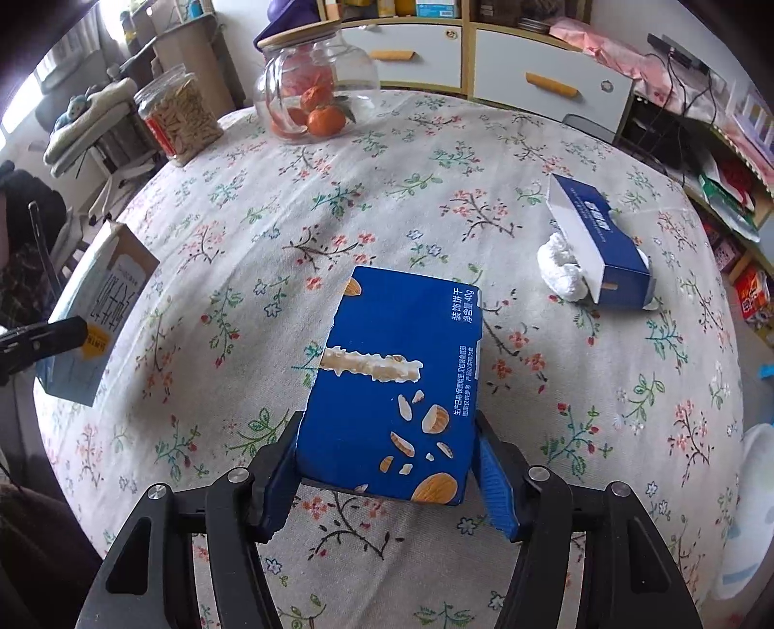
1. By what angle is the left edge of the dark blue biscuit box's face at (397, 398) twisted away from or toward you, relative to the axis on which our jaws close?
Toward me by 2°.
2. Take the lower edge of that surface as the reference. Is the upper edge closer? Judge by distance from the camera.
No.
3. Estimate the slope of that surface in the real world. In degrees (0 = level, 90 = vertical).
7°.
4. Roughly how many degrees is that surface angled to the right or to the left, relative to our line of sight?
To the right by 4°.
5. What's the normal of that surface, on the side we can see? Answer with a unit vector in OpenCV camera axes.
[0.03, -0.51, -0.86]
